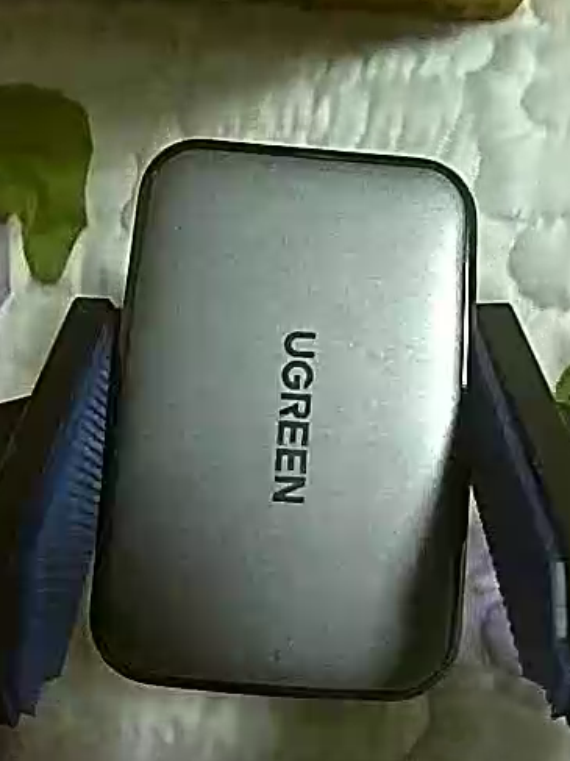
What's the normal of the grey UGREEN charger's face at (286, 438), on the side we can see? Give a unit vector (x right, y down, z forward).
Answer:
(-0.04, -0.15, -0.99)
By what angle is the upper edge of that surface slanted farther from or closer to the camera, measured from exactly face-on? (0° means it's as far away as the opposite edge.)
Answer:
farther by 5°
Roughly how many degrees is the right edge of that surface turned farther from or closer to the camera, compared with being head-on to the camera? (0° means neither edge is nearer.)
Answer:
closer by 2°
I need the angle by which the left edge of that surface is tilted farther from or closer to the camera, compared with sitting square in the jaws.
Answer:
farther by 2°
